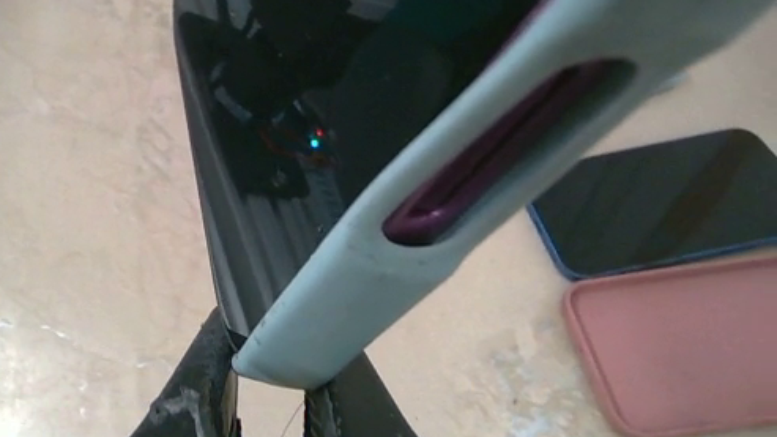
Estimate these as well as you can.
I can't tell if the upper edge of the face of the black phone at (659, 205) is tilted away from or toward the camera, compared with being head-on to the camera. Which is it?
Away

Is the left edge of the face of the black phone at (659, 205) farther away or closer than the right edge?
Closer

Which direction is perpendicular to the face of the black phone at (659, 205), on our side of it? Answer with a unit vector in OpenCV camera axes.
x=0.08, y=-0.50, z=-0.86

